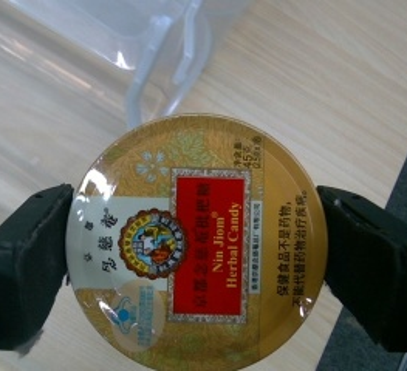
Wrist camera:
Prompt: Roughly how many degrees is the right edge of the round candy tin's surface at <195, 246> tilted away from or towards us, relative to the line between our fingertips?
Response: away by 1 degree

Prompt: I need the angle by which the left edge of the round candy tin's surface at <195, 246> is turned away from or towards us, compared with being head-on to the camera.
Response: towards by 7 degrees

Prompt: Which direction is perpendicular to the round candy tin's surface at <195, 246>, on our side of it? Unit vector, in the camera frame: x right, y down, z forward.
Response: [0.14, -0.06, -0.99]

